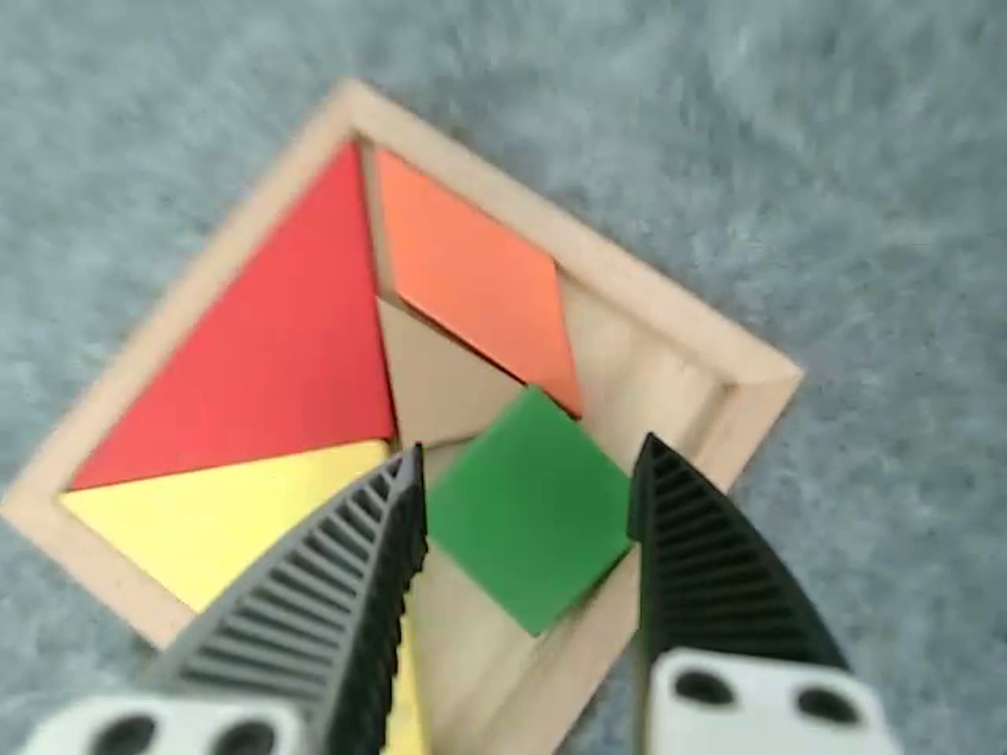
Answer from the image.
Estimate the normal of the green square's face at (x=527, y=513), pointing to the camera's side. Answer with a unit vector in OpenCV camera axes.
x=-0.04, y=-0.15, z=-0.99
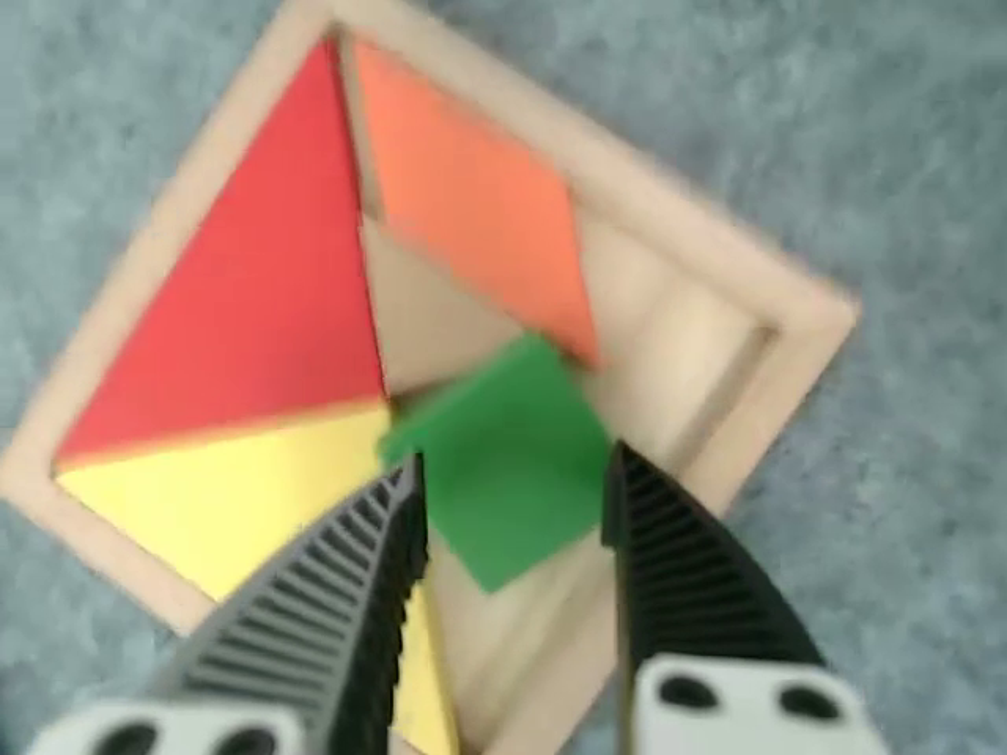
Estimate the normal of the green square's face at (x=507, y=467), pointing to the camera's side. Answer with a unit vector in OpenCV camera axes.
x=-0.03, y=0.12, z=-0.99
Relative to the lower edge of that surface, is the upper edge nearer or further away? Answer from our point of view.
Nearer
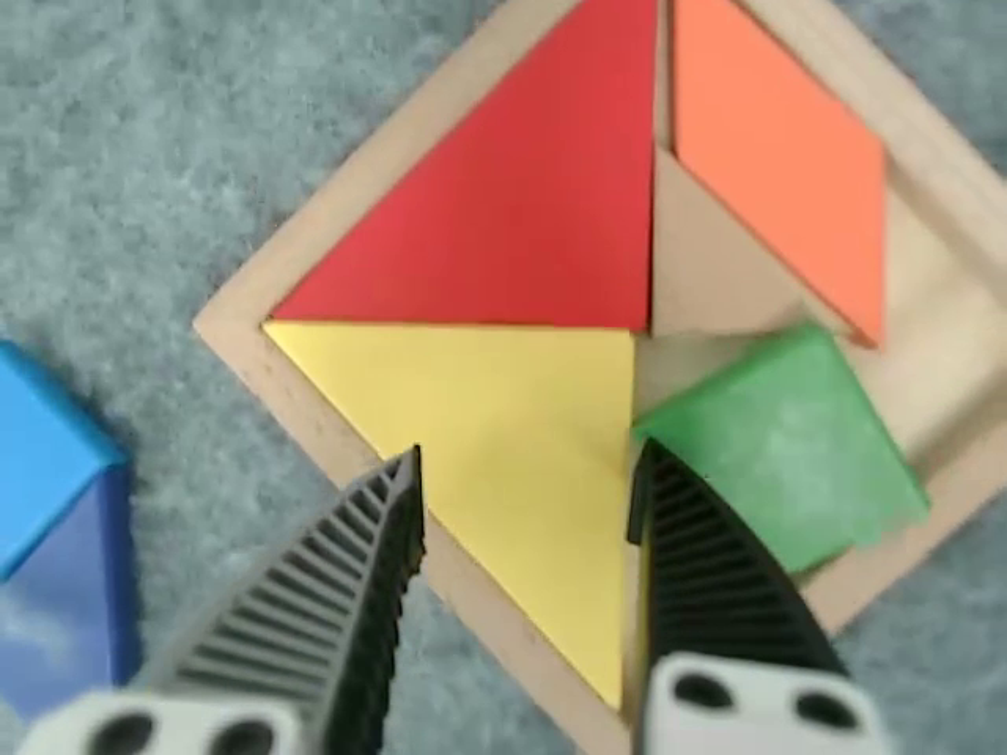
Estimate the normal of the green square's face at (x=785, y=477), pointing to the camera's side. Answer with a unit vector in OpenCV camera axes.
x=-0.16, y=0.06, z=-0.98
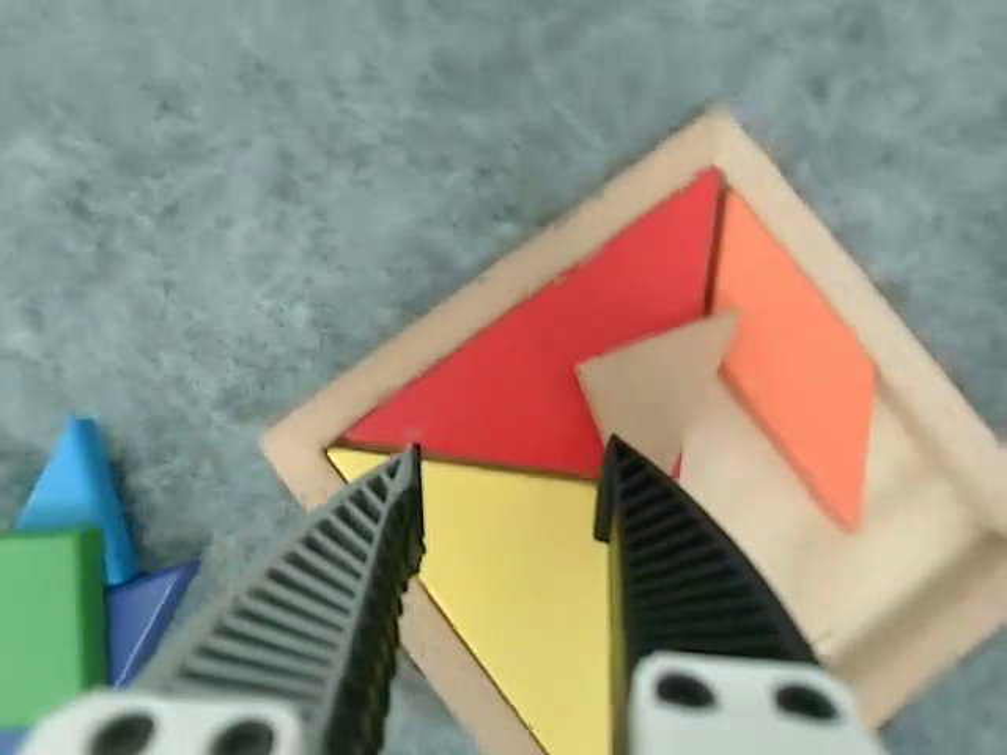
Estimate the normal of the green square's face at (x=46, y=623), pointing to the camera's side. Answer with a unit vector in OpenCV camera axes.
x=0.05, y=-0.08, z=-1.00
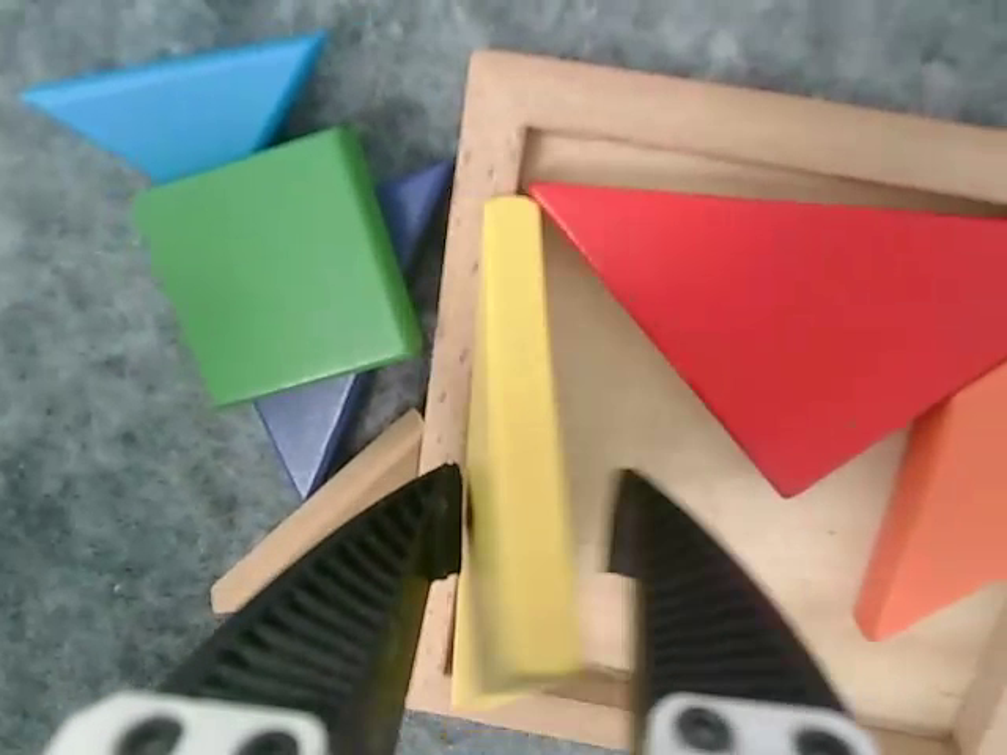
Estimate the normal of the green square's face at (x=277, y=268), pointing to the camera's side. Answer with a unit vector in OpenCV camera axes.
x=-0.12, y=0.27, z=-0.95
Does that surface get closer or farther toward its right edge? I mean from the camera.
Closer
